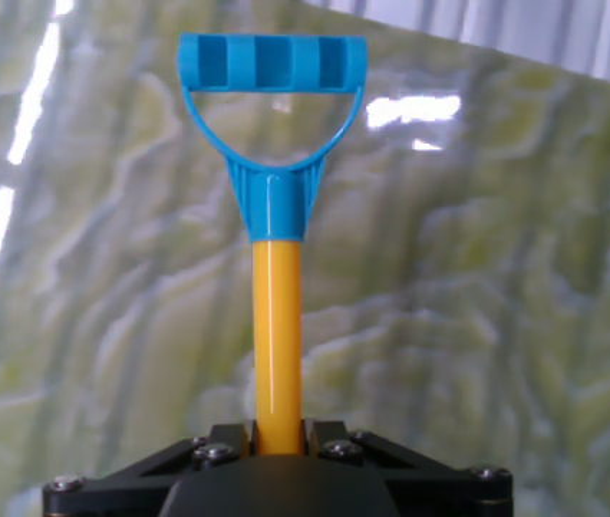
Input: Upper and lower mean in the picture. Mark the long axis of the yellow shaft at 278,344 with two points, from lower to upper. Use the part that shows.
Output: 280,453 and 277,241
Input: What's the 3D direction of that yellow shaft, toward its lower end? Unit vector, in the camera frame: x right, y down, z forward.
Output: [0.02, 1.00, -0.09]
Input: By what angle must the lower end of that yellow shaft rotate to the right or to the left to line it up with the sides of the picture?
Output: Turn it 1 deg to the left
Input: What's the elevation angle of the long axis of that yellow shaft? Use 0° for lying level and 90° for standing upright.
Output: 0 deg
